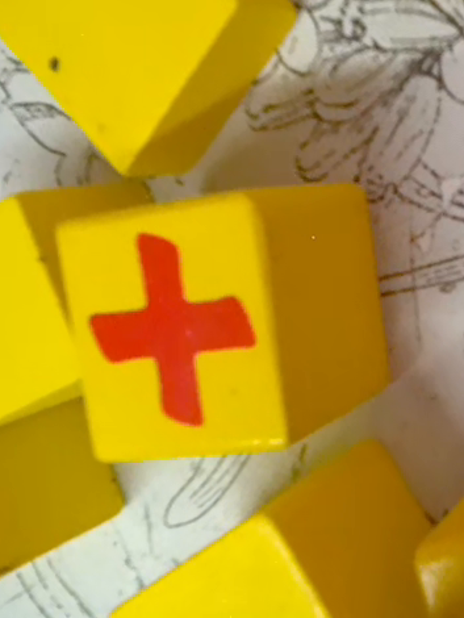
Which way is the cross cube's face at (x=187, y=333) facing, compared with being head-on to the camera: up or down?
Down
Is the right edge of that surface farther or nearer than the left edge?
Nearer
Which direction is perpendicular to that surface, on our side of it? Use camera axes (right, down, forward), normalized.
[-0.55, 0.15, -0.82]
